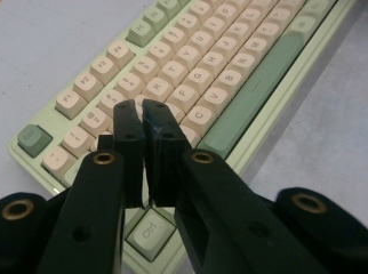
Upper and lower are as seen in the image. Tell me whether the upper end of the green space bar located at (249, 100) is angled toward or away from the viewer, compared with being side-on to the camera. away
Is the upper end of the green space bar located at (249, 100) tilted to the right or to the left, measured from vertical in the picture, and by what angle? 37° right
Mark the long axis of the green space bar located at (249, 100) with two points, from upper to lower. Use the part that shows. (298, 34) and (208, 155)
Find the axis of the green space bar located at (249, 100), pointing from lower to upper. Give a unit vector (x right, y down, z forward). x=0.57, y=-0.72, z=0.39
